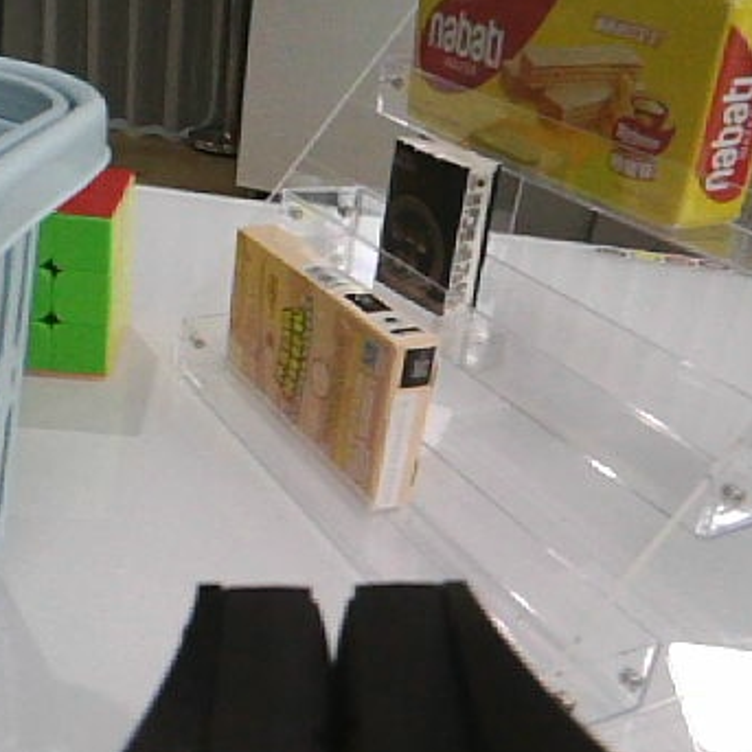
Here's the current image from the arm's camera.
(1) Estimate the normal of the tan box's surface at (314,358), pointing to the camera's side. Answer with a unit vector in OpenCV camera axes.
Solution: x=-0.83, y=0.11, z=-0.54
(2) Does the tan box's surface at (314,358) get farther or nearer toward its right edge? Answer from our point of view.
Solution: Nearer.
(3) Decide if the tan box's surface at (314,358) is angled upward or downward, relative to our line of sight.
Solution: Down.
